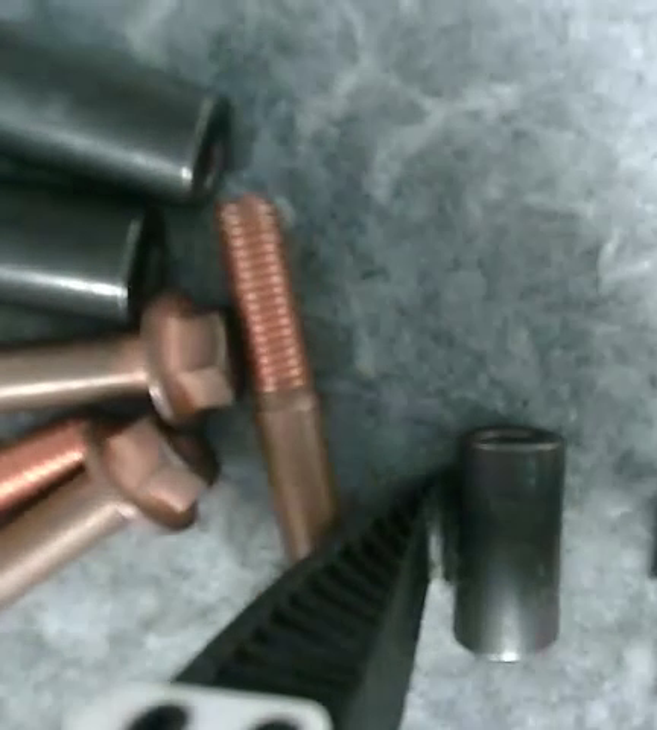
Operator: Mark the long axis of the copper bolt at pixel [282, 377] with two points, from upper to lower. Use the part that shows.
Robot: [242, 196] and [319, 553]
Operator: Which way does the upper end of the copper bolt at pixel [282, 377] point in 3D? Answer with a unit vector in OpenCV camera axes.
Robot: (-0.19, -0.98, -0.11)
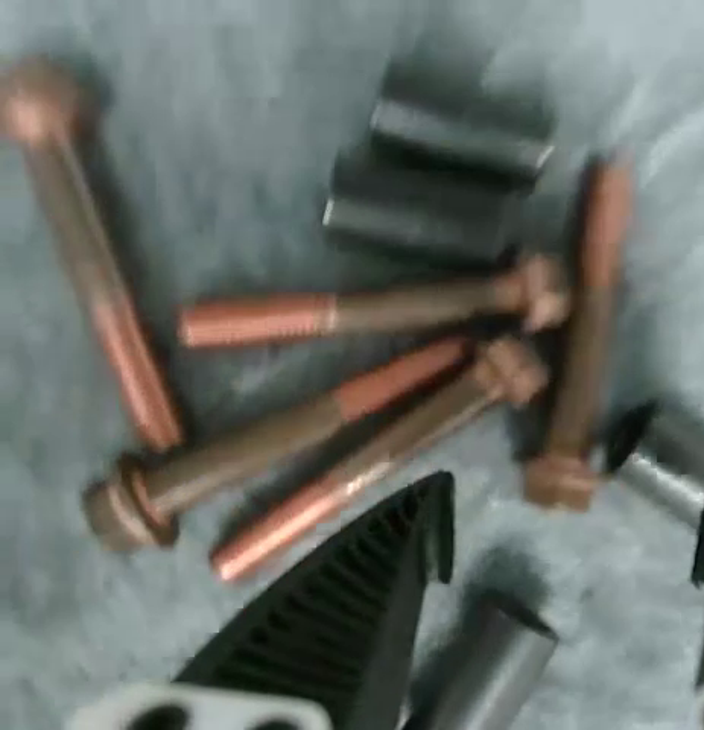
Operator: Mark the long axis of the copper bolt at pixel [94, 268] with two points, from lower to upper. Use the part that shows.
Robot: [165, 449] and [17, 61]
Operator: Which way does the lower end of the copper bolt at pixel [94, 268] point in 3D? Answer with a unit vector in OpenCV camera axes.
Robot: (0.35, 0.93, -0.05)
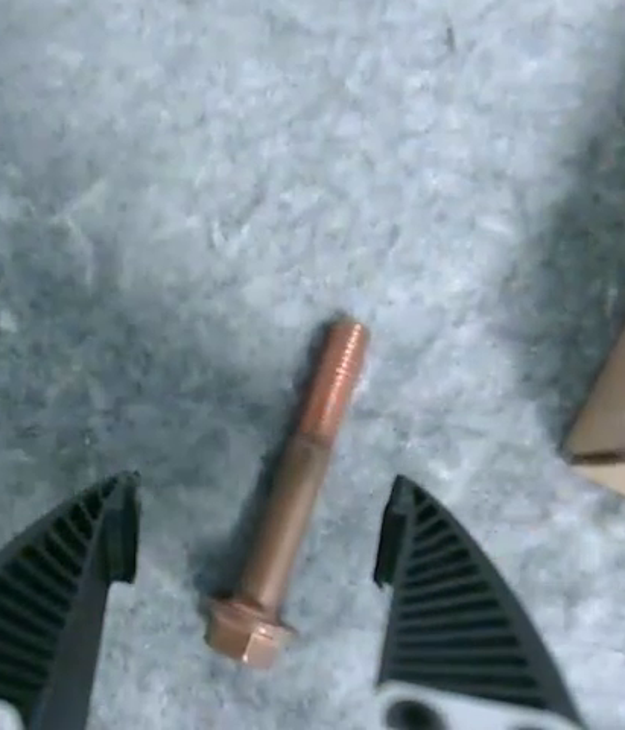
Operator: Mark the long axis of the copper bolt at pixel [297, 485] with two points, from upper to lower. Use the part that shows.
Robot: [355, 322] and [236, 659]
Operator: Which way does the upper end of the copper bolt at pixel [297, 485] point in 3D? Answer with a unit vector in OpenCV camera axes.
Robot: (0.33, -0.91, 0.24)
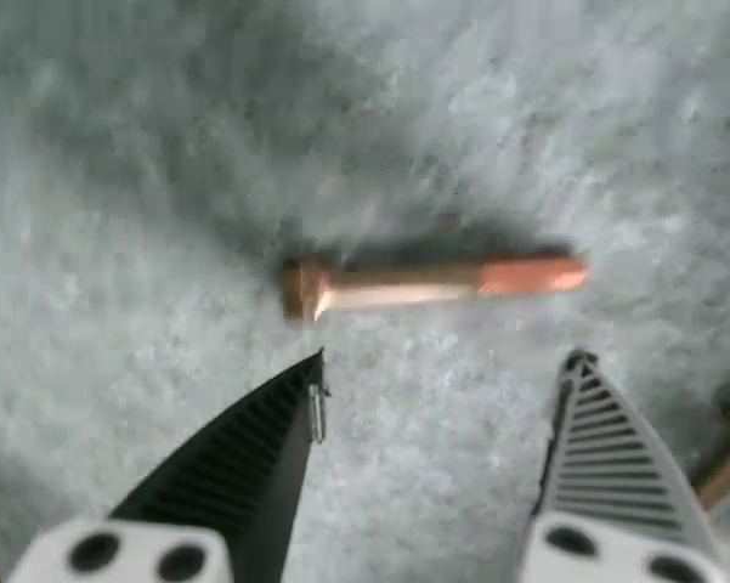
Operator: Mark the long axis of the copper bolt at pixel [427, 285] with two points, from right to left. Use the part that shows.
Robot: [586, 273] and [282, 295]
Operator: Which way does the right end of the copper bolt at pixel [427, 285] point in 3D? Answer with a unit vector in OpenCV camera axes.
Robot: (1.00, -0.07, 0.03)
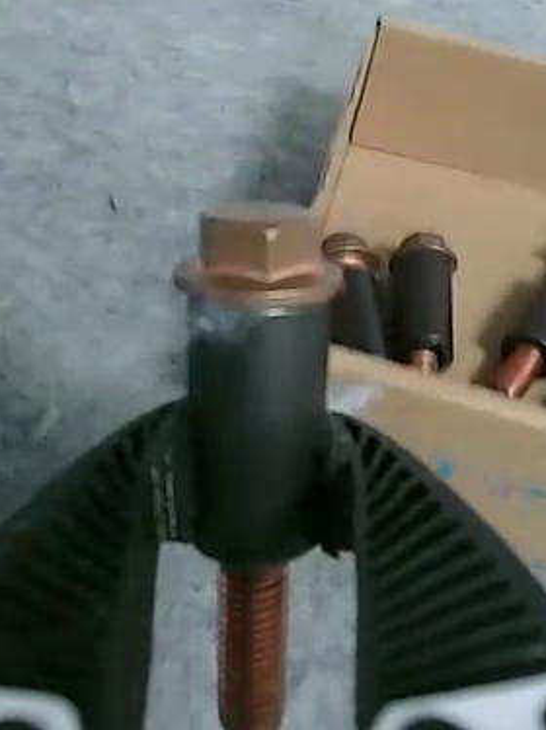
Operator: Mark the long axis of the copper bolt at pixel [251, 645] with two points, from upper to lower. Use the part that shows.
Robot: [255, 566] and [246, 729]
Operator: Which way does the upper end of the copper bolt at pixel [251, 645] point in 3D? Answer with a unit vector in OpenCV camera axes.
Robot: (0.05, -0.91, -0.41)
